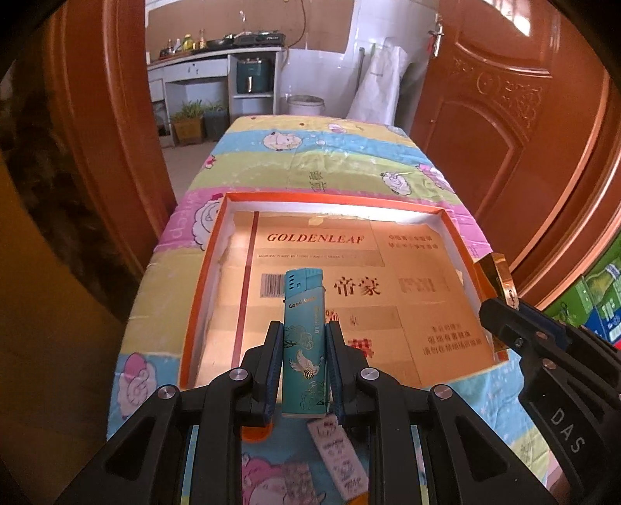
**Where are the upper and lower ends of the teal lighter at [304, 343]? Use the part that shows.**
[305, 268] and [303, 417]

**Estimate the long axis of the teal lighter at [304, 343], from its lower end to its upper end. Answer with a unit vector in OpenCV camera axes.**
[0.00, -0.82, 0.57]

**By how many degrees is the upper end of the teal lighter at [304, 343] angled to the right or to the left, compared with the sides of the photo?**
to the right by 1°

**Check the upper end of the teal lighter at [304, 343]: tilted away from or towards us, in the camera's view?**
away from us

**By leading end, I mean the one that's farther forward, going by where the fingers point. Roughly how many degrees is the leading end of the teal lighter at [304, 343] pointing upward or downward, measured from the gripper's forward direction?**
upward by 43°

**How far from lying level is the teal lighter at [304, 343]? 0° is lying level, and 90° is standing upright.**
7°

